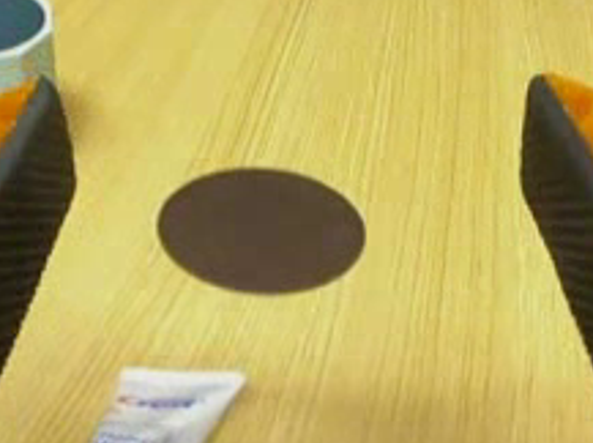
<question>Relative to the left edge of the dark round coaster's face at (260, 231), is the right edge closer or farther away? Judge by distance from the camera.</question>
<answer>farther away</answer>
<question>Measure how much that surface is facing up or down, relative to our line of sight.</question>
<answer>41° up</answer>
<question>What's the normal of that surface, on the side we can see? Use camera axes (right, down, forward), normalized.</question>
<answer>[0.15, -0.67, -0.73]</answer>
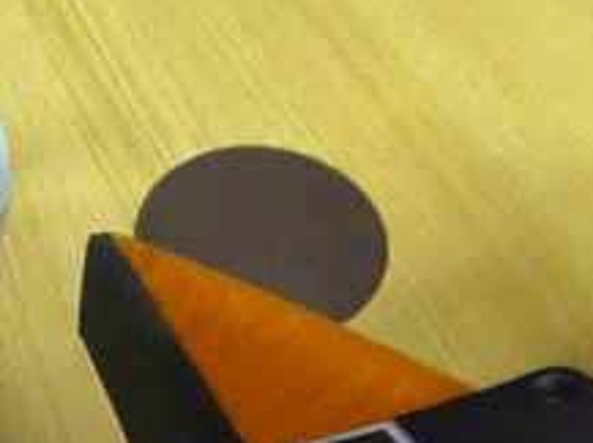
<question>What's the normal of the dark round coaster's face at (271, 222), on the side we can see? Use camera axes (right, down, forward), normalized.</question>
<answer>[0.33, -0.50, -0.80]</answer>
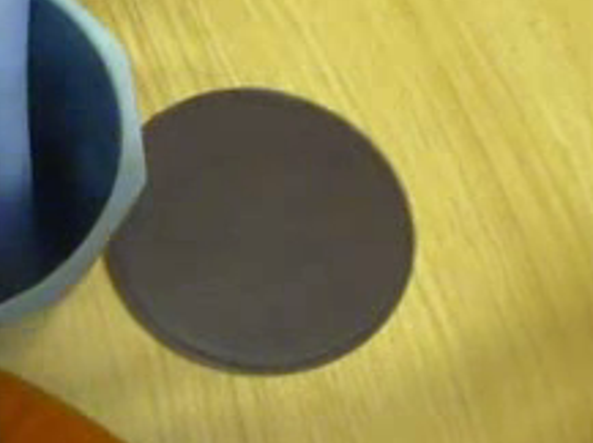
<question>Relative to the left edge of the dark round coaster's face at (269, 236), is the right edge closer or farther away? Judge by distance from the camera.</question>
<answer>farther away</answer>
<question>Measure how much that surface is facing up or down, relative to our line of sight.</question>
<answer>20° up</answer>
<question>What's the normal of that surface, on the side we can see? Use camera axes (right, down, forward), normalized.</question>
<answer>[0.39, -0.33, -0.86]</answer>
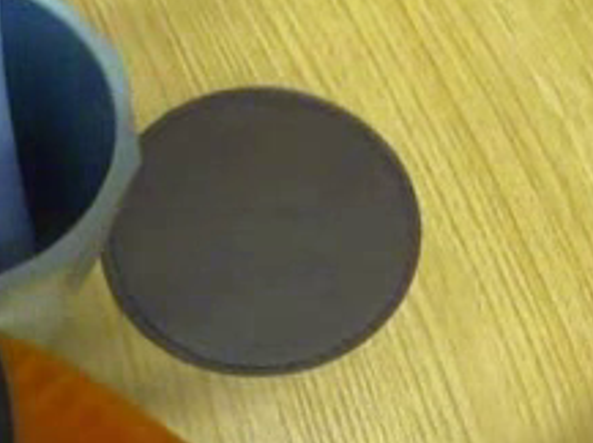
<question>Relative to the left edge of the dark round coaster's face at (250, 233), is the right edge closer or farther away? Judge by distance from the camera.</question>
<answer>farther away</answer>
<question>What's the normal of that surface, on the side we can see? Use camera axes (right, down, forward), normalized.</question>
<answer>[0.29, -0.27, -0.92]</answer>
